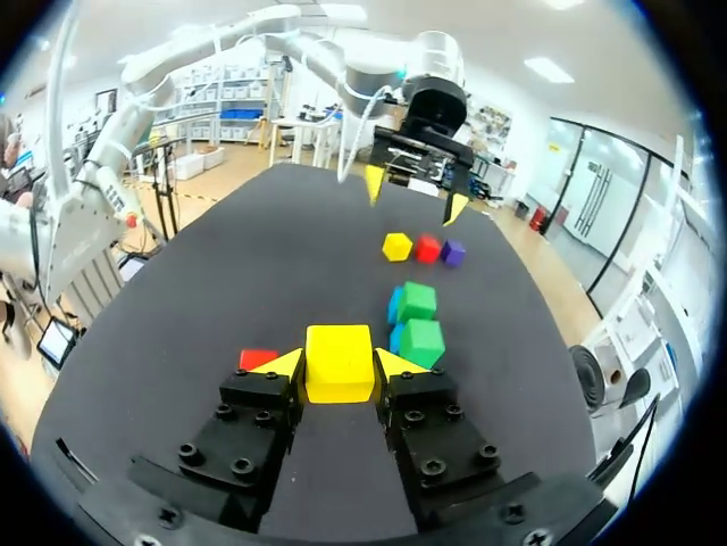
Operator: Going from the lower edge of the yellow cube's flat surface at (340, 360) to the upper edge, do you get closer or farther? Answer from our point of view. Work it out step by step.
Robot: Normal (right, down, forward): x=0.07, y=-0.73, z=-0.68
Result: Farther
